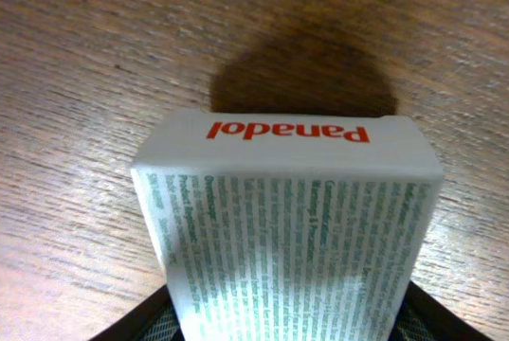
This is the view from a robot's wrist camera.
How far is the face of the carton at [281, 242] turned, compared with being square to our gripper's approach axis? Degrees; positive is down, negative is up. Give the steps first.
Normal (right, down, forward): x=-0.13, y=0.49, z=-0.86
Fingers: x=0.11, y=-0.44, z=0.89
Result: 4
